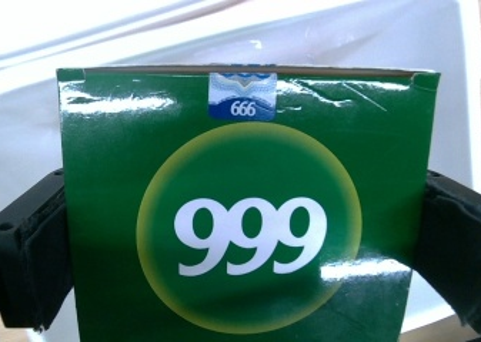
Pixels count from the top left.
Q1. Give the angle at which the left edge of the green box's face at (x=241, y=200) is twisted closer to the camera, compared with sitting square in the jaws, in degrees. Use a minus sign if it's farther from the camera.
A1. 3

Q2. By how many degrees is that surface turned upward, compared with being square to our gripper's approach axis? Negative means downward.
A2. 6

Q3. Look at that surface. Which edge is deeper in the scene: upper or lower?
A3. lower

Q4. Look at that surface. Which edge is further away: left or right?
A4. right

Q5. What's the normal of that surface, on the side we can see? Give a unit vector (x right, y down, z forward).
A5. (0.16, 0.19, -0.97)

